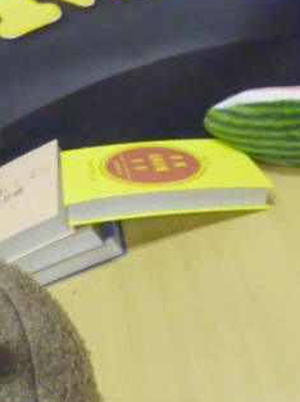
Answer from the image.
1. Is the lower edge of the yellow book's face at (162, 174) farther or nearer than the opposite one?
nearer
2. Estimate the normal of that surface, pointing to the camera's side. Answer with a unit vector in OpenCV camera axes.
(-0.05, -0.83, -0.55)
